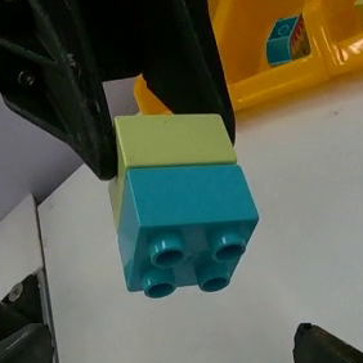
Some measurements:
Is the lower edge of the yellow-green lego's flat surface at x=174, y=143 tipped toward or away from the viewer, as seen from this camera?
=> Toward the viewer
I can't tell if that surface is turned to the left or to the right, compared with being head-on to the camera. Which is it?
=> To the right
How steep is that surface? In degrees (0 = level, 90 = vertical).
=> 47 degrees
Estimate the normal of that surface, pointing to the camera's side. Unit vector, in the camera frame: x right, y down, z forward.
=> [0.18, -0.66, -0.73]
